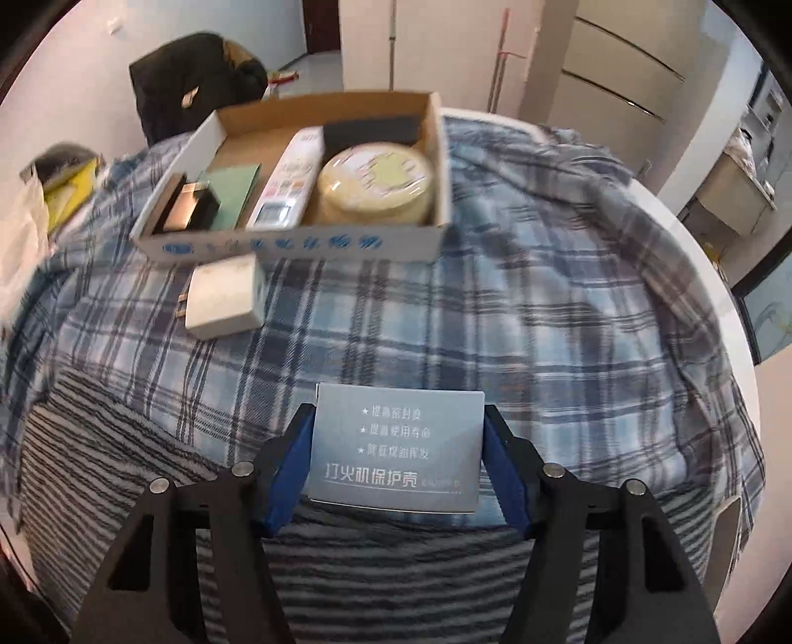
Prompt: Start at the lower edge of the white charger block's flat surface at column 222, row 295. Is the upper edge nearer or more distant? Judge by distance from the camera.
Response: More distant.

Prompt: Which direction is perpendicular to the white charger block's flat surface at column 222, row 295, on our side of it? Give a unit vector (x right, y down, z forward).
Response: (0.03, -0.44, -0.90)

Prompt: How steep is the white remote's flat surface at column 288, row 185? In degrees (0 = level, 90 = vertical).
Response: 4°.

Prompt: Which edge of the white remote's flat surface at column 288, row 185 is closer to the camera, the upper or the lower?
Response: The lower edge.

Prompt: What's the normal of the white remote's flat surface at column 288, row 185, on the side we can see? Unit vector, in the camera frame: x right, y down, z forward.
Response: (0.01, -0.40, -0.92)

